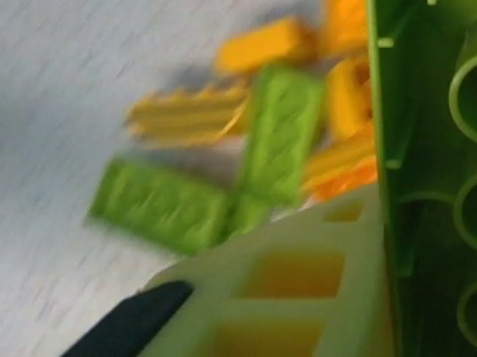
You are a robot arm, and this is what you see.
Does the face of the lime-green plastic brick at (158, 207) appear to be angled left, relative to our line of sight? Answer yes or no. yes
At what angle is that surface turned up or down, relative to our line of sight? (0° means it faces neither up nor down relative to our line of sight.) 0 degrees
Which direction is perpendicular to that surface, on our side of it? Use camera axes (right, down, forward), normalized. [-0.51, -0.02, -0.86]
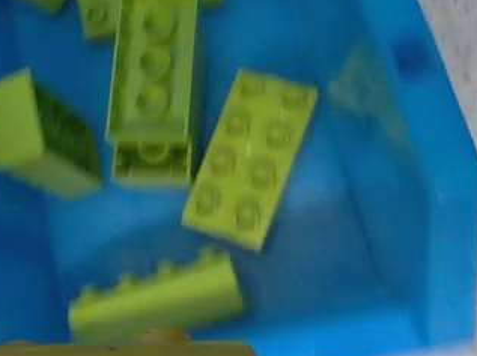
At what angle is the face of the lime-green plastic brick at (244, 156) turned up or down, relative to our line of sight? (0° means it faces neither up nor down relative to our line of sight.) 13 degrees up
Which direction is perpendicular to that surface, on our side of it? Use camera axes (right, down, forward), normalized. [-0.08, -0.20, -0.98]
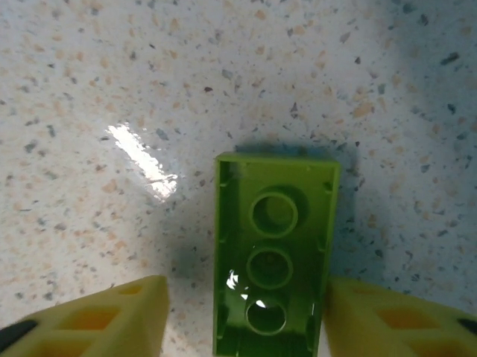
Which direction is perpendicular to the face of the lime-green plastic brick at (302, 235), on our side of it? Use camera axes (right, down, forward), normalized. [-0.16, 0.23, -0.96]
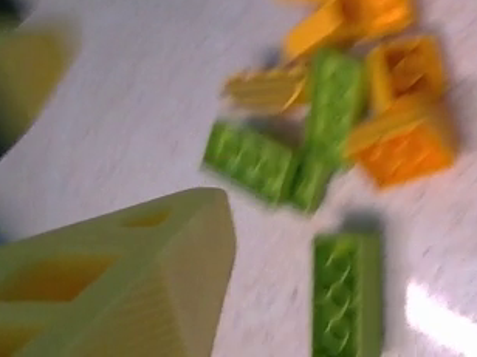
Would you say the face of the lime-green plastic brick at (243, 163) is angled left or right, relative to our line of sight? left
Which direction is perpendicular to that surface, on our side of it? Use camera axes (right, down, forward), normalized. [-0.70, 0.08, -0.71]
